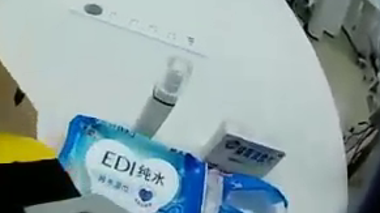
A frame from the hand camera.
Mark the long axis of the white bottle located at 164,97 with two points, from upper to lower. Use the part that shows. 183,58 and 141,134
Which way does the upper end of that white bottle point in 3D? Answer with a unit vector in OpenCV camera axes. [0.47, -0.73, -0.50]
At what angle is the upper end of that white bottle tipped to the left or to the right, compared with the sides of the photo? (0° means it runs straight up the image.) 29 degrees right
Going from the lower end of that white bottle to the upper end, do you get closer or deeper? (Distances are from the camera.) closer
